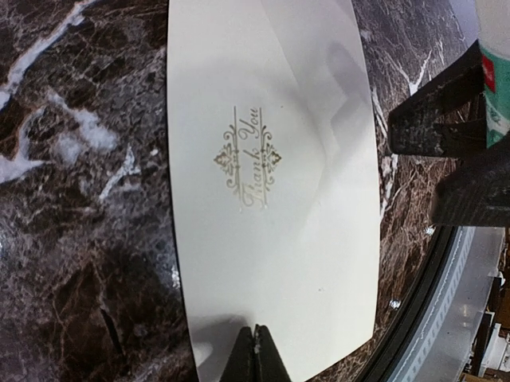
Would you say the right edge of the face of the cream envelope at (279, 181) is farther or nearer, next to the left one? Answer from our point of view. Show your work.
Normal (right, down, forward): x=0.54, y=0.00, z=-0.84
Result: Farther.
